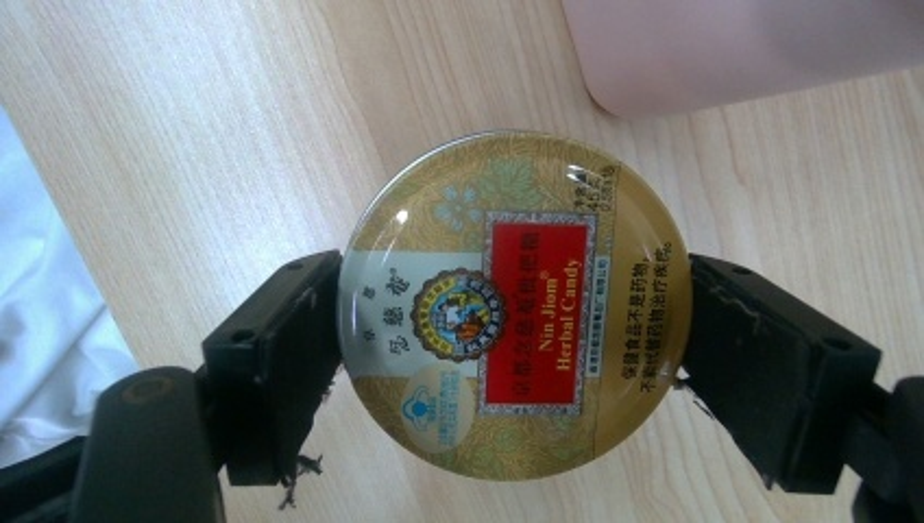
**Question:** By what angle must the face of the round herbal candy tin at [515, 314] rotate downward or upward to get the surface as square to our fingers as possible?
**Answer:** turn it 7° downward

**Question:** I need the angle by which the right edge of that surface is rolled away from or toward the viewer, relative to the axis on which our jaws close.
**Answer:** 2° away from the viewer

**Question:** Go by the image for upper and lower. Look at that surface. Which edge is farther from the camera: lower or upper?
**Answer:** the lower edge

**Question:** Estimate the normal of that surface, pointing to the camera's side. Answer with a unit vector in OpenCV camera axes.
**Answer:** [0.04, 0.19, -0.98]

